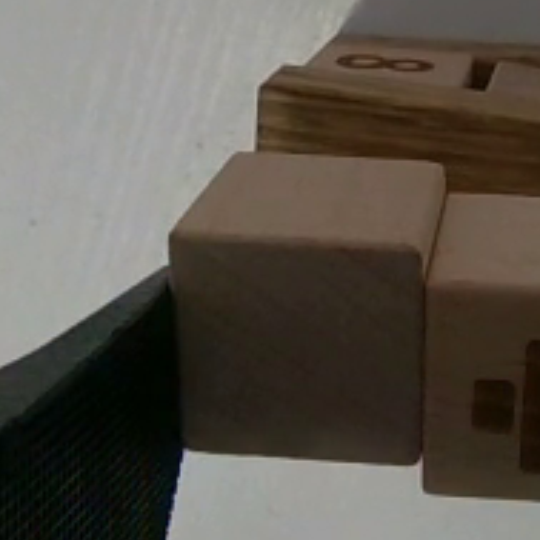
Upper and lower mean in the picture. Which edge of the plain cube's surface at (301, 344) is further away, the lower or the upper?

lower

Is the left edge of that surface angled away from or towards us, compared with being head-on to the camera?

away

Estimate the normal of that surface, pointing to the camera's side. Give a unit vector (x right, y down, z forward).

[-0.26, 0.42, -0.87]

